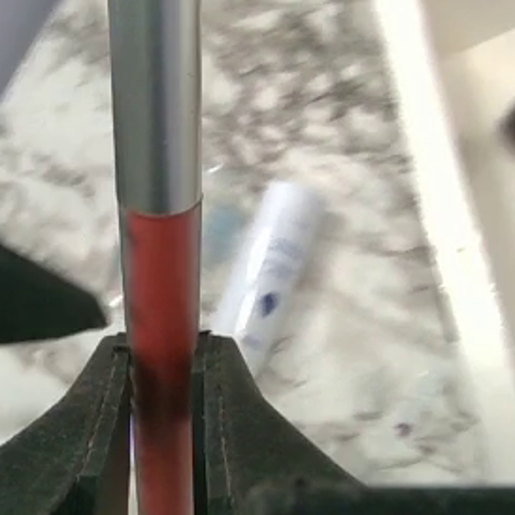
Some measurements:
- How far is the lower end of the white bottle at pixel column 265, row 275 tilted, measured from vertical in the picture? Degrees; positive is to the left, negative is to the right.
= 22
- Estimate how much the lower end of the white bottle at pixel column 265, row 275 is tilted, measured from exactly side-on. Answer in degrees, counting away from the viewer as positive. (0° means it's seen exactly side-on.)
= -4
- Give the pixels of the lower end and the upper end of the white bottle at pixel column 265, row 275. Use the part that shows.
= column 229, row 365 and column 301, row 185
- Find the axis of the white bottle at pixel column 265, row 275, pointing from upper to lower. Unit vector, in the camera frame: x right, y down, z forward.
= x=-0.37, y=0.92, z=-0.09
